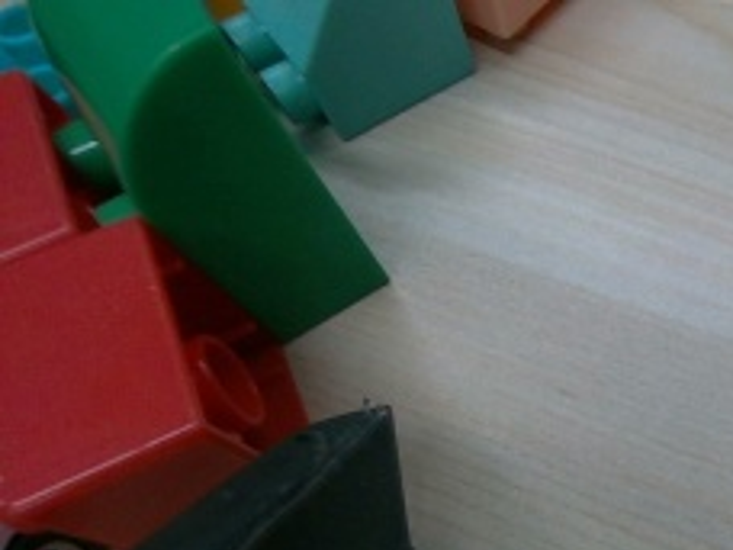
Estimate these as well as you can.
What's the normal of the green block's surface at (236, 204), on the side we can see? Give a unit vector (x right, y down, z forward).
x=0.42, y=0.64, z=-0.65

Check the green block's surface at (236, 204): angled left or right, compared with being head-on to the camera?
Right

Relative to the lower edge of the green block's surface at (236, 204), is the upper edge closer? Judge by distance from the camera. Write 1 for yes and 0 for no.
1

